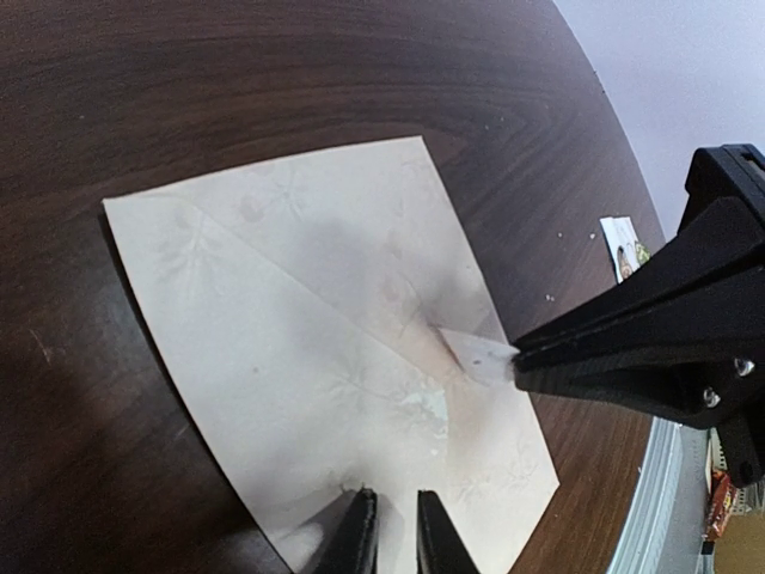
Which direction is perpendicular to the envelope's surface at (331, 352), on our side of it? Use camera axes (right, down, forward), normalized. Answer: x=0.64, y=-0.22, z=-0.74
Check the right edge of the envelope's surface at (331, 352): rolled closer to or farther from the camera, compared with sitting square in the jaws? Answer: farther
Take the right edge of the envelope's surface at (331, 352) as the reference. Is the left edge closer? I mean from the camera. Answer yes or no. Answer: yes
